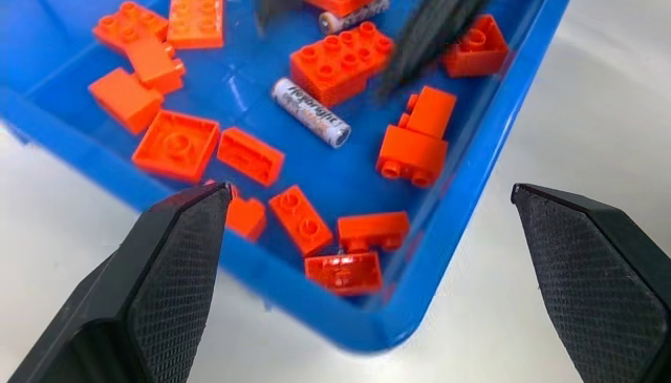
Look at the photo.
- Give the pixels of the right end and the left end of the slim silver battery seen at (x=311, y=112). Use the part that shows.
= (x=346, y=140) and (x=275, y=84)
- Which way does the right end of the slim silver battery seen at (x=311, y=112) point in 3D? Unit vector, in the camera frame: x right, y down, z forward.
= [0.73, 0.62, -0.29]
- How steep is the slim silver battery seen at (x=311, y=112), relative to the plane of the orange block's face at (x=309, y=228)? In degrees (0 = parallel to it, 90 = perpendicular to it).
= 4°
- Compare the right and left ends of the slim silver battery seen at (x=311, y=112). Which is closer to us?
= right
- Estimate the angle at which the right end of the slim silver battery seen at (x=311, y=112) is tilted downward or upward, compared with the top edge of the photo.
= down by 38°
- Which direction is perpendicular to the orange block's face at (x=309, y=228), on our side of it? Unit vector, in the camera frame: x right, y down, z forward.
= [0.09, -0.42, -0.90]
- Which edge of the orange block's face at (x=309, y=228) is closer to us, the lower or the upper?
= lower
